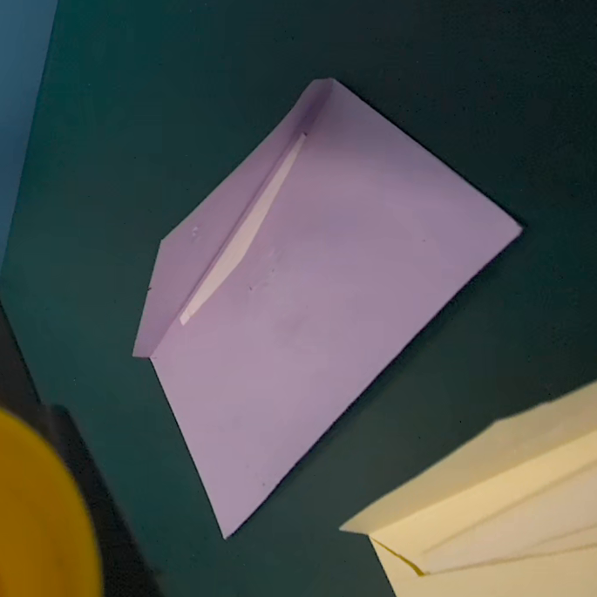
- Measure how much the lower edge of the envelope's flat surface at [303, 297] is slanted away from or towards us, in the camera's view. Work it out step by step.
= Normal (right, down, forward): x=-0.67, y=-0.08, z=-0.74
Result: towards by 6°
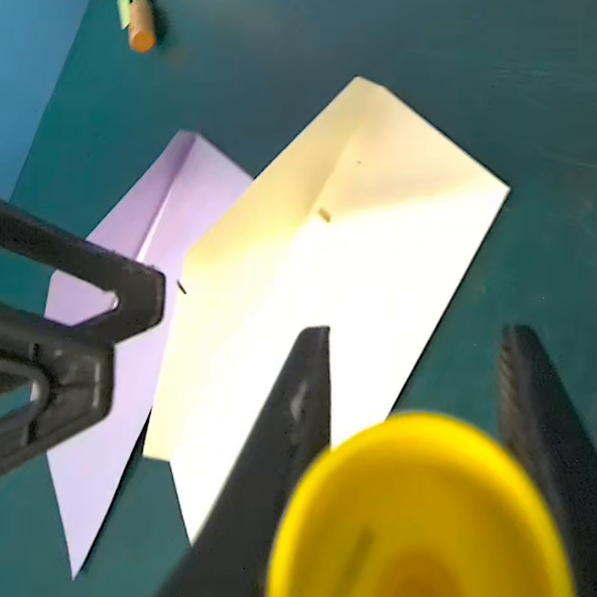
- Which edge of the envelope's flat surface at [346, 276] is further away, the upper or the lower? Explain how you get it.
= Normal (right, down, forward): x=-0.76, y=-0.21, z=-0.62
Result: upper
